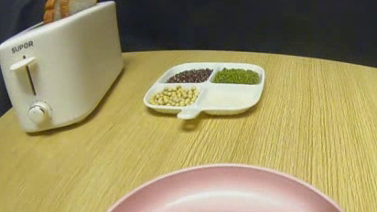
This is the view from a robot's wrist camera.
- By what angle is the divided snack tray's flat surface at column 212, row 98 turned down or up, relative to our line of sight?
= up by 61 degrees
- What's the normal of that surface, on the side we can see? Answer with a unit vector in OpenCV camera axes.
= x=-0.10, y=-0.85, z=-0.51
